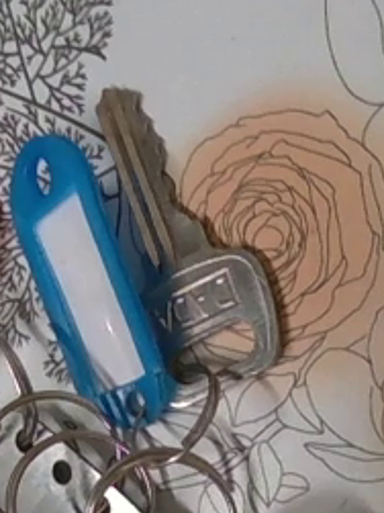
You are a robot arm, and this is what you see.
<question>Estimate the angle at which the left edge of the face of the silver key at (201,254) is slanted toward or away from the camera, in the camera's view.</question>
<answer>away from the camera by 29 degrees</answer>
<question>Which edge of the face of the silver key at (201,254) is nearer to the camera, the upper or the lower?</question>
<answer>the lower edge</answer>
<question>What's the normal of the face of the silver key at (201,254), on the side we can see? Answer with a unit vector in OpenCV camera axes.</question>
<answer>[-0.49, -0.13, -0.87]</answer>
